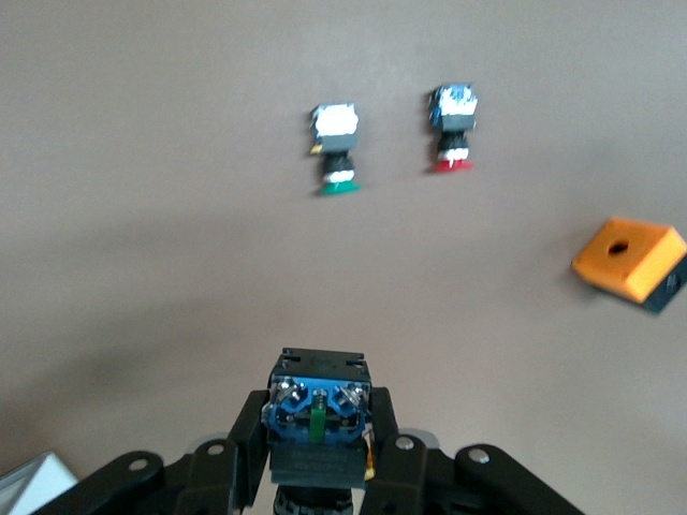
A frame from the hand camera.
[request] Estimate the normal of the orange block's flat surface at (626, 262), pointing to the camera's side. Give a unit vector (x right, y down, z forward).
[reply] (-0.76, -0.57, -0.32)
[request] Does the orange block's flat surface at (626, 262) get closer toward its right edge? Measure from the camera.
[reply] Yes.
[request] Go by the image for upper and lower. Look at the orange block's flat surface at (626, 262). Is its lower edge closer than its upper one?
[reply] Yes.
